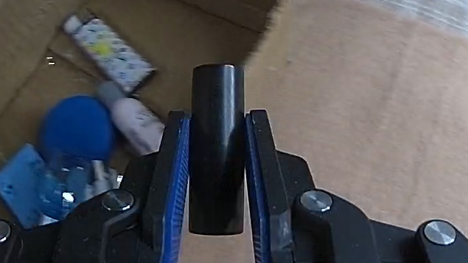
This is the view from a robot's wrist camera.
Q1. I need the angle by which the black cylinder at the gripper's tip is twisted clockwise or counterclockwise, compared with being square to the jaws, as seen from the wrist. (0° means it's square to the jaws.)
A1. CW by 2 degrees.

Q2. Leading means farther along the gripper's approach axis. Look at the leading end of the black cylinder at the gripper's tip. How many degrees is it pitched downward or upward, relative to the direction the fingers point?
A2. Up by 56 degrees.

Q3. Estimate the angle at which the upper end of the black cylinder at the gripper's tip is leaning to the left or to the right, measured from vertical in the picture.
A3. Right by 2 degrees.

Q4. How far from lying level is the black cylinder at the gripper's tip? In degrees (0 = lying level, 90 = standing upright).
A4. 16 degrees.

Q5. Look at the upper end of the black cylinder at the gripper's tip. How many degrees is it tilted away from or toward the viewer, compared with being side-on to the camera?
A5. Away by 1 degree.

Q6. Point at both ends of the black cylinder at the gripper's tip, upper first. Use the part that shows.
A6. (219, 64) and (214, 234)

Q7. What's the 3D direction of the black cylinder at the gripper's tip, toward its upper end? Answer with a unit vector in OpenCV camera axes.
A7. [0.02, -1.00, 0.06]

